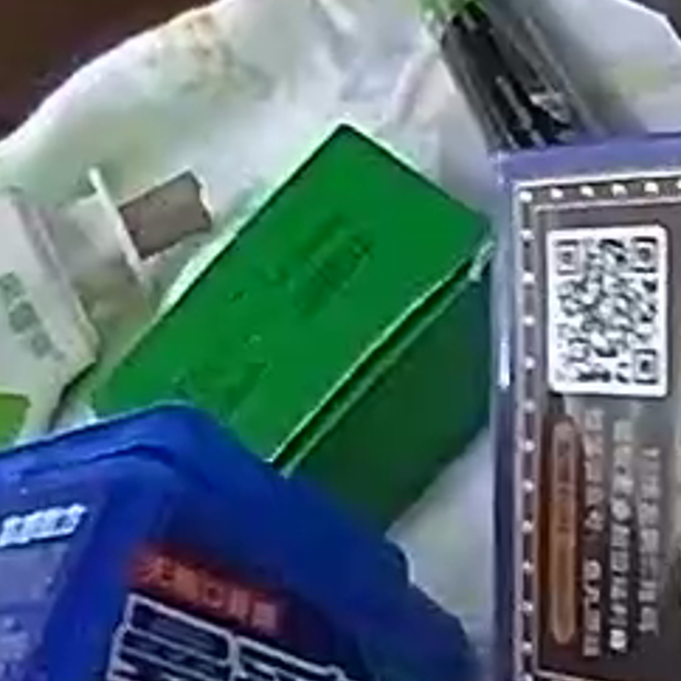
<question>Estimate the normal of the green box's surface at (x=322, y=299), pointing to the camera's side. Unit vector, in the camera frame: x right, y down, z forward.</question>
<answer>(-0.65, -0.59, -0.48)</answer>
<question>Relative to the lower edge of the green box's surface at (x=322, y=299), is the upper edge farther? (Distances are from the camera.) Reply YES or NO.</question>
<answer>YES</answer>
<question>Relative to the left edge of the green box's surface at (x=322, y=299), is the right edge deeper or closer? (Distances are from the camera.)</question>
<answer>closer</answer>
